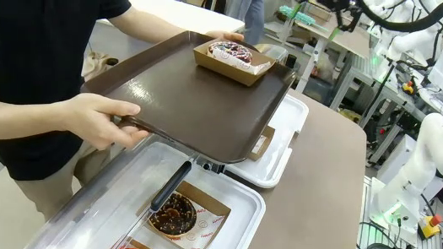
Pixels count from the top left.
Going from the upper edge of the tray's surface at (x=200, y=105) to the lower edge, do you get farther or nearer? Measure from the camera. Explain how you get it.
Normal (right, down, forward): (0.24, -0.75, -0.61)
Result: Nearer
